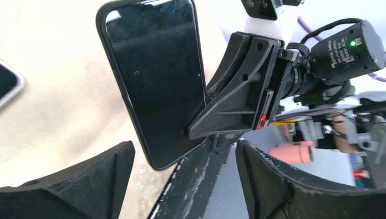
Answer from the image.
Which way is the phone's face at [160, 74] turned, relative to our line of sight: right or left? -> Right.
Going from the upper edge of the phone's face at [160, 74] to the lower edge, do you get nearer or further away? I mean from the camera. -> Further away.
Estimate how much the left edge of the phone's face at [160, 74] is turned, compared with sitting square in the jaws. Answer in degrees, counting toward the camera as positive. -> 38
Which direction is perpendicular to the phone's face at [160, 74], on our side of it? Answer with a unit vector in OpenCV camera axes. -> [0.61, 0.37, -0.70]
